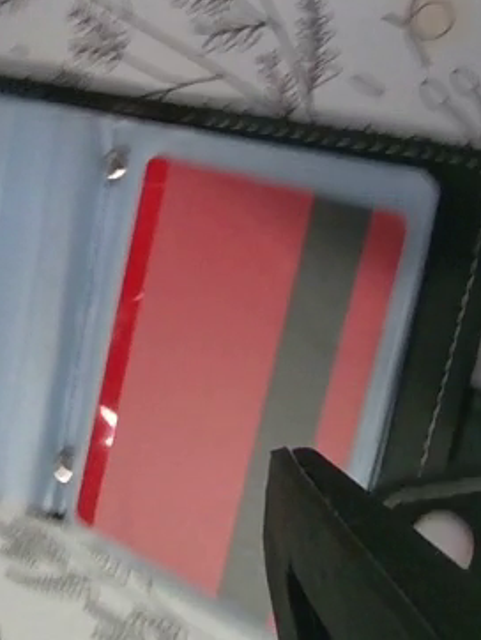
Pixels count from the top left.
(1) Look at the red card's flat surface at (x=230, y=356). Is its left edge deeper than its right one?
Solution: Yes.
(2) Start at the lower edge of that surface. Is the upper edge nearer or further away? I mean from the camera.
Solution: Nearer.
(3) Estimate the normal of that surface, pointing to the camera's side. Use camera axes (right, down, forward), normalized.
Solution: [-0.38, 0.15, -0.91]
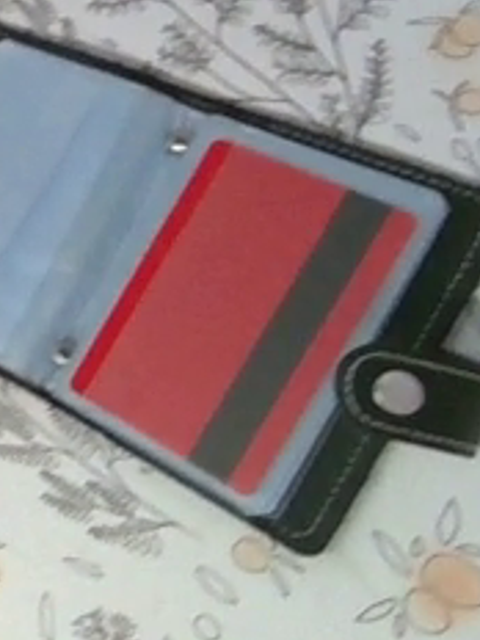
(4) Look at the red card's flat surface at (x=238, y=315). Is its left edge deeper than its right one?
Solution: Yes.
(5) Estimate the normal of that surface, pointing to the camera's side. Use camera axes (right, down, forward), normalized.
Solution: [-0.23, -0.19, -0.96]
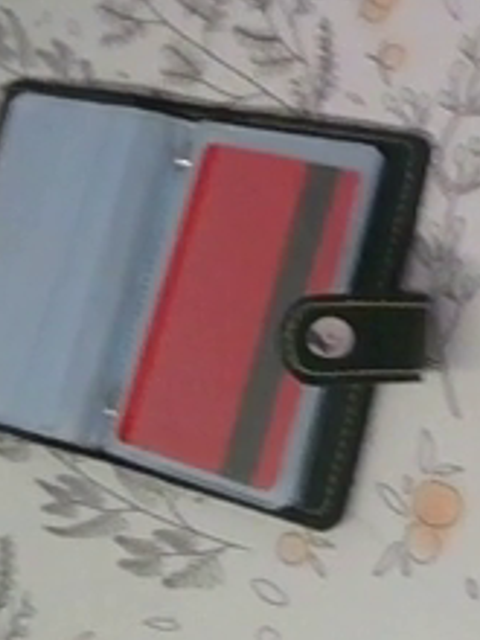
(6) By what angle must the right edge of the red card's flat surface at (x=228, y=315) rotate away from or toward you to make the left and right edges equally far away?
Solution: Turn it away from me by 35 deg.
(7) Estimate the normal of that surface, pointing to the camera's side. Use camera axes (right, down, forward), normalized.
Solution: [-0.56, -0.15, -0.81]
